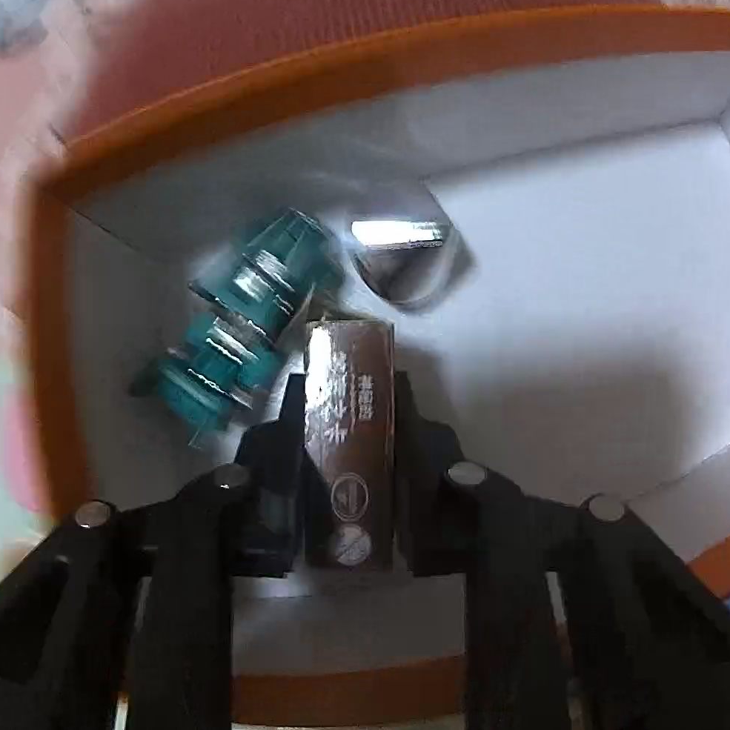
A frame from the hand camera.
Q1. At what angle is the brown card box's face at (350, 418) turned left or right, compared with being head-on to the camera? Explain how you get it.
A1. Normal (right, down, forward): [0.13, -0.10, -0.99]
Result: Right by 5°

